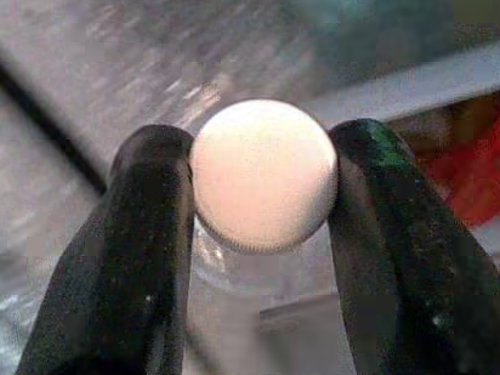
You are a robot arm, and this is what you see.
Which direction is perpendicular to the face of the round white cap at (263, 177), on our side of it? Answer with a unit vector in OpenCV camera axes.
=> (0.00, -0.18, -0.98)
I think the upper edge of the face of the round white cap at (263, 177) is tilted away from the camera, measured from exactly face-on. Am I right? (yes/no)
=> Yes.
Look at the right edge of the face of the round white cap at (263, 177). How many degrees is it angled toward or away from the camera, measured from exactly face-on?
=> 1° away.
